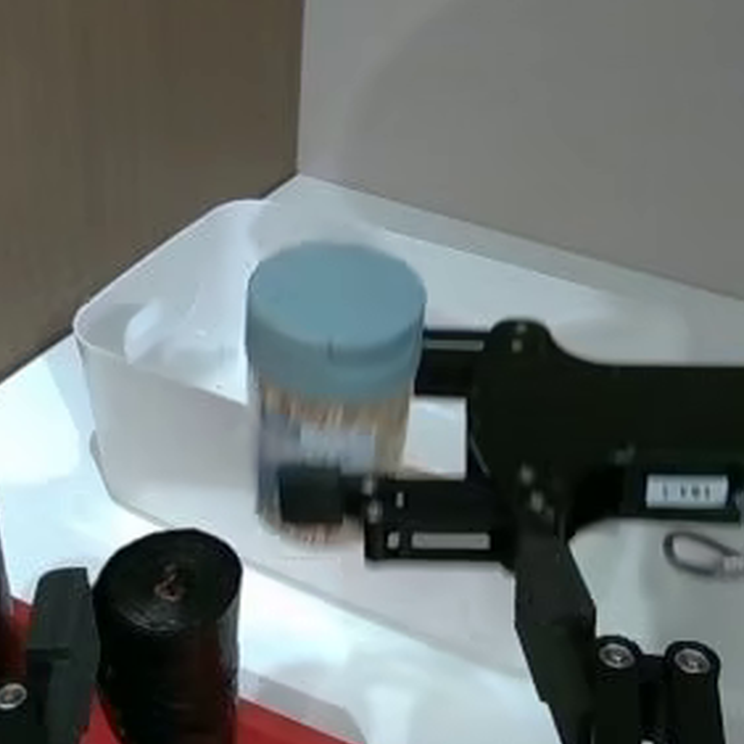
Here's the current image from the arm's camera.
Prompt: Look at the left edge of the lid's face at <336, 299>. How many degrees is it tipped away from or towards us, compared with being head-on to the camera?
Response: 7 degrees towards

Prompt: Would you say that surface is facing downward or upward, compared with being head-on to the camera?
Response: Up

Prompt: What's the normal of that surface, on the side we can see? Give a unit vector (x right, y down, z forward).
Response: [0.10, -0.73, -0.68]

